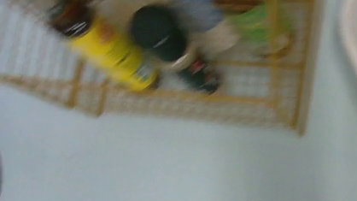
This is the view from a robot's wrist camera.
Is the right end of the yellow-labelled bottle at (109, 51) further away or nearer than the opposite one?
Further away.

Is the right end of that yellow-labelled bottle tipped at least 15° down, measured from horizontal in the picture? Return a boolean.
True

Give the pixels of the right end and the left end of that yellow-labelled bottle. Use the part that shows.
(156, 86) and (51, 8)

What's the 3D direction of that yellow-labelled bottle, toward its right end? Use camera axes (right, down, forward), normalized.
(0.52, 0.42, 0.74)

